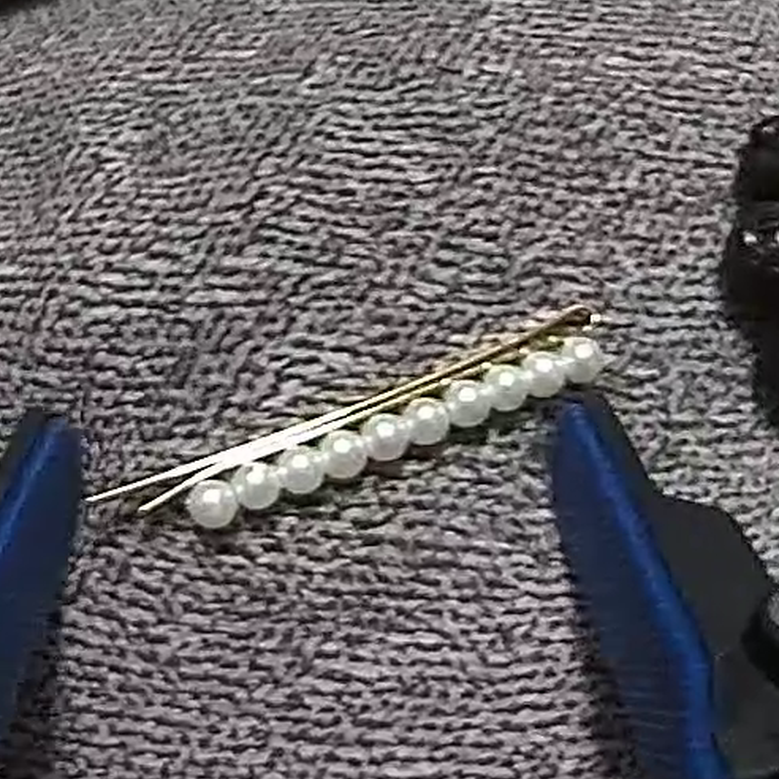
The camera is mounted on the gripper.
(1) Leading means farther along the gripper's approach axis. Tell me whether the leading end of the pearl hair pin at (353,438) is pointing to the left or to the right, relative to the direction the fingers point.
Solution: to the right
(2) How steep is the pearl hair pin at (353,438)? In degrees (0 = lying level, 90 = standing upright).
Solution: 3 deg
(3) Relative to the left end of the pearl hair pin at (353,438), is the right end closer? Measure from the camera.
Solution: no
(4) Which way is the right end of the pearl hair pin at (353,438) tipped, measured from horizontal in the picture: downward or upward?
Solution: upward
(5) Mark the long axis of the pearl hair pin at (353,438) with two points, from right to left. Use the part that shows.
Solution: (605,335) and (96,529)
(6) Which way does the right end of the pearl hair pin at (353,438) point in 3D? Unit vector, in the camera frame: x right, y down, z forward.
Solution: (0.91, -0.35, 0.22)
